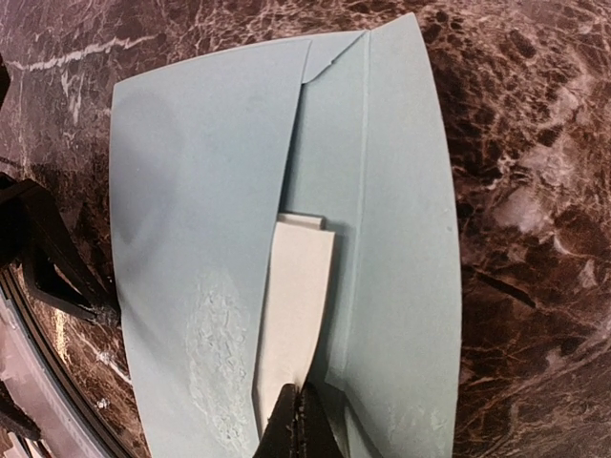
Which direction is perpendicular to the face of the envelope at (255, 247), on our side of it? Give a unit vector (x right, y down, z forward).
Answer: [-0.45, 0.11, -0.89]
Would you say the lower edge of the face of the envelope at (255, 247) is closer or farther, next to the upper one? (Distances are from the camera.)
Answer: farther
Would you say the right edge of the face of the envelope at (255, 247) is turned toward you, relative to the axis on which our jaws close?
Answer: yep
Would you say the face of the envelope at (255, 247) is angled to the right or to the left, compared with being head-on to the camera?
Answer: left
